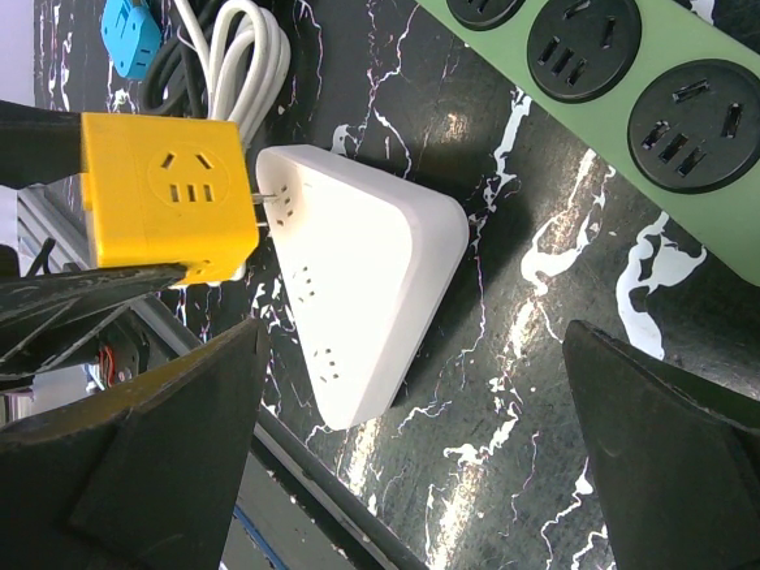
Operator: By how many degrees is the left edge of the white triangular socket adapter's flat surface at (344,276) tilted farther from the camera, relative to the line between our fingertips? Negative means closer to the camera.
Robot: 48
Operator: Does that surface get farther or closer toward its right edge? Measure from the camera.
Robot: closer
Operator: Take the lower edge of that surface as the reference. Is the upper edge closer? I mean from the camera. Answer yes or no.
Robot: yes
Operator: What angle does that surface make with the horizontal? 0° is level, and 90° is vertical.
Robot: 10 deg
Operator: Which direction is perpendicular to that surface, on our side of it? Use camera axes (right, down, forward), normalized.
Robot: x=-0.79, y=0.21, z=-0.58
